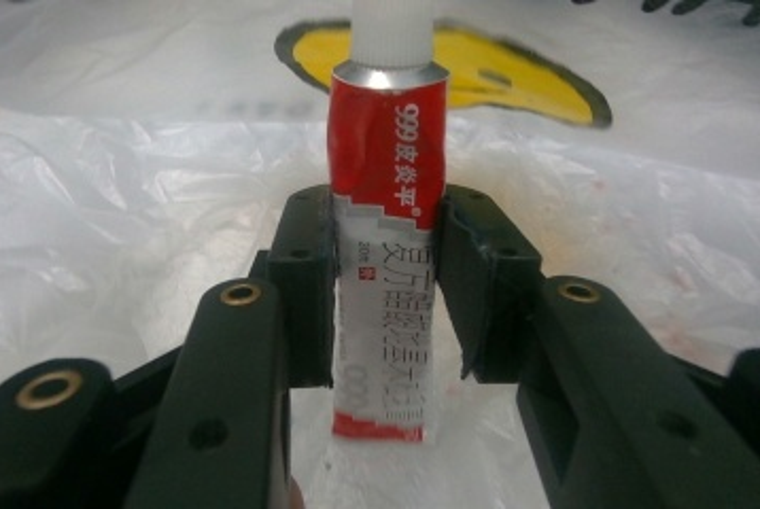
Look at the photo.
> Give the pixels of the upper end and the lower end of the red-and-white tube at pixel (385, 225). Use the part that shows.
(386, 0) and (384, 439)
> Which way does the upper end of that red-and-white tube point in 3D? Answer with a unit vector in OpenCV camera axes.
[0.00, -0.91, -0.41]
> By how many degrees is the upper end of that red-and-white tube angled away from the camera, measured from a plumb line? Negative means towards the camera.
28
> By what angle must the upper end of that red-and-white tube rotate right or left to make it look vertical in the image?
0 degrees
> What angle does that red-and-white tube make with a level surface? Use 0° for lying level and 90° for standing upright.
62 degrees
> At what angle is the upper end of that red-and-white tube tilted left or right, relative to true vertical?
Left by 3 degrees
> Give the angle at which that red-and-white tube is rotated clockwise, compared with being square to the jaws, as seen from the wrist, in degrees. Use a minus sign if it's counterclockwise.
-1
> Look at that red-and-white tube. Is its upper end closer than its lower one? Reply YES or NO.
YES
